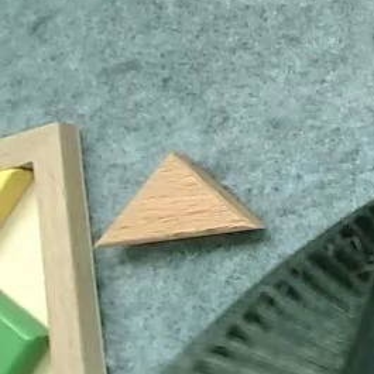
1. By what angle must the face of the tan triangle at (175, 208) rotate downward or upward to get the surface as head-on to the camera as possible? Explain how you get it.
Normal (right, down, forward): [-0.49, -0.08, -0.87]
Result: Turn it down by 4°.
